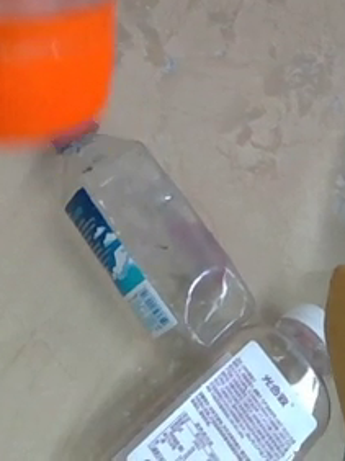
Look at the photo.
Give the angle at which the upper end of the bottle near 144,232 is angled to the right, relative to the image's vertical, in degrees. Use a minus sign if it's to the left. -36
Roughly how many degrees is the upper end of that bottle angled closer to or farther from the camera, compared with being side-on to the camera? 5° farther
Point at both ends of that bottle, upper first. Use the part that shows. 71,131 and 222,341
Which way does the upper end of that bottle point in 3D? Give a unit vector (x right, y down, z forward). x=-0.60, y=-0.80, z=0.07
